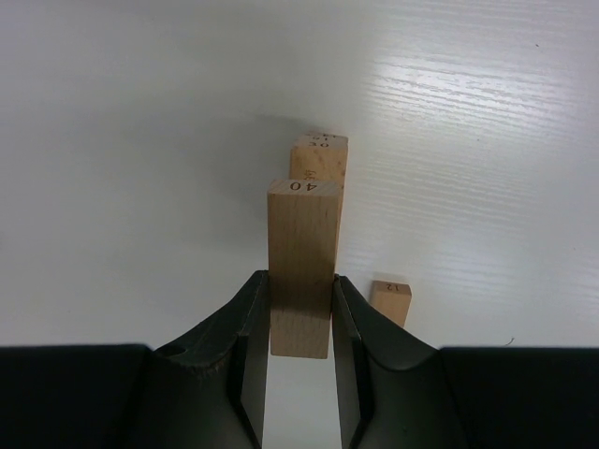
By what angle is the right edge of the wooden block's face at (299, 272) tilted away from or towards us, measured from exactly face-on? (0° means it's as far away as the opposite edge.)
Towards by 6 deg.
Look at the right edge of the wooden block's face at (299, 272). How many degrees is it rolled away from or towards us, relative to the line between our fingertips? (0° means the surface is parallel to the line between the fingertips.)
Towards by 5 deg.
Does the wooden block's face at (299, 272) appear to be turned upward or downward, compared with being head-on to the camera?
Down.
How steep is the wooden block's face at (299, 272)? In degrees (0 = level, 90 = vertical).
4 deg.
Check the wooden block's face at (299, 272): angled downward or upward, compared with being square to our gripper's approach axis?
Up.
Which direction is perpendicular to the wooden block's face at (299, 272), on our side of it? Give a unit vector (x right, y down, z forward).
(-0.09, 0.44, -0.90)
